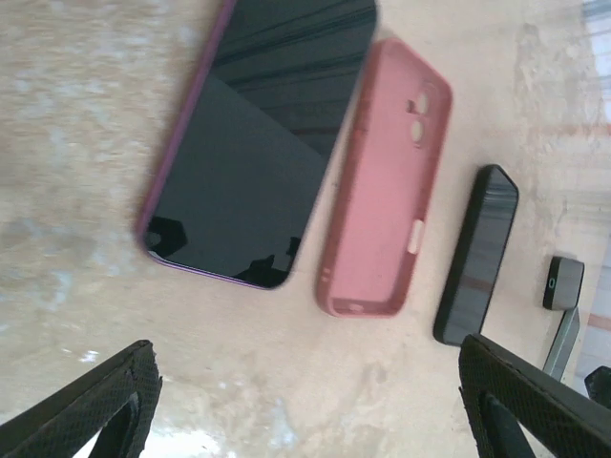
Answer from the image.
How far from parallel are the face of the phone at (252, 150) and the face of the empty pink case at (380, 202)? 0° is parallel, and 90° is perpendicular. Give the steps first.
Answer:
Normal (right, down, forward): [0.66, 0.17, -0.73]
Other normal: [0.66, 0.15, -0.73]
Result: 1 deg
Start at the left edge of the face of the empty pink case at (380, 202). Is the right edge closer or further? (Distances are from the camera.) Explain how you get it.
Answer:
Normal (right, down, forward): [0.66, 0.15, -0.73]
Result: Further
